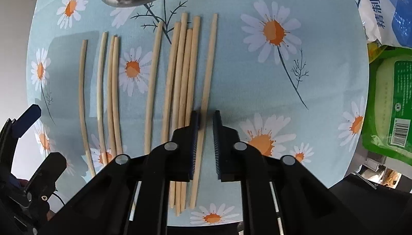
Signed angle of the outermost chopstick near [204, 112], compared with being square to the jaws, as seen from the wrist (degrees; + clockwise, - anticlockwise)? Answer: 7
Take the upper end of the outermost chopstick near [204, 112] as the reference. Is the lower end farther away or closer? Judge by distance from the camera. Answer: Farther away.
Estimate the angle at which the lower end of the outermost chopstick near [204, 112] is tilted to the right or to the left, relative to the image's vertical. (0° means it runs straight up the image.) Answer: Left by 7°.
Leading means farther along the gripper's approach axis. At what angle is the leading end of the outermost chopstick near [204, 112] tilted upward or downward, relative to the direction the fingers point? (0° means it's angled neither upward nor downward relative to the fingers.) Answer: Up by 75°.
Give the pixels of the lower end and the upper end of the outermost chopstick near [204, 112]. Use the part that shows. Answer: [192, 208] and [215, 13]
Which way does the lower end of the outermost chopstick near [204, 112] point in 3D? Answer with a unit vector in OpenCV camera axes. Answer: [-0.12, 0.96, 0.24]
